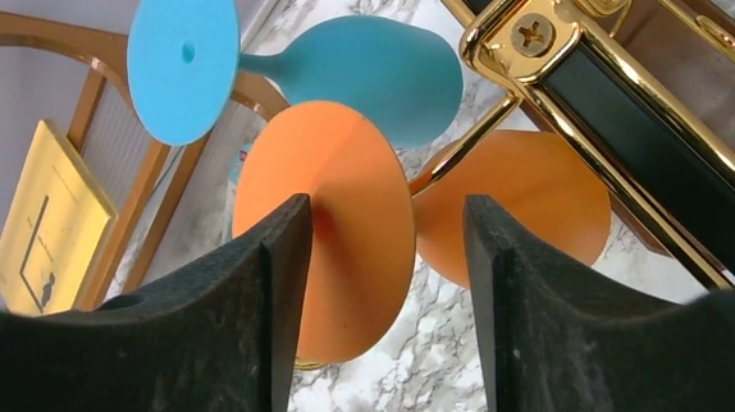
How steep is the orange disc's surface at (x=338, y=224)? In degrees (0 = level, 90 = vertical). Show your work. Normal (right, down, forward): x=-0.60, y=0.05, z=-0.79
Up: x=-0.62, y=0.09, z=-0.78
Result: 3 degrees
